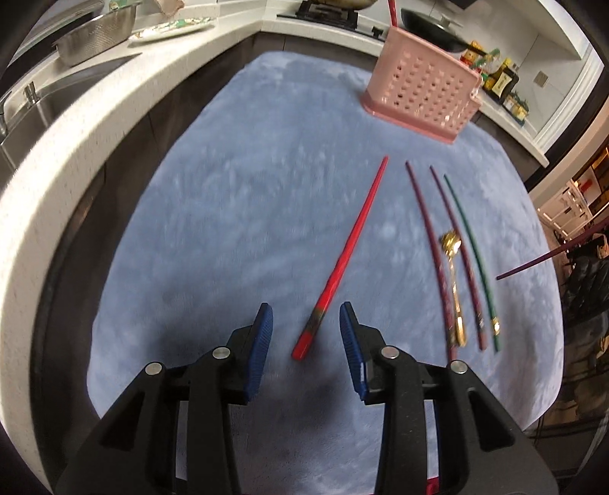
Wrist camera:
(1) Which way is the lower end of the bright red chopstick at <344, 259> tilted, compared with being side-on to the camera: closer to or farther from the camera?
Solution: Closer.
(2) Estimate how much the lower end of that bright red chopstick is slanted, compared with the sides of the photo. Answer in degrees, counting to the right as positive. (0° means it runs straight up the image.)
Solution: -24
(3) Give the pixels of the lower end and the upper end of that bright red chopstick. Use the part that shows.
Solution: <295, 359> and <386, 155>
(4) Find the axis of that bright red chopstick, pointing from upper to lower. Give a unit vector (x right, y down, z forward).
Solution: x=-0.44, y=0.77, z=-0.47
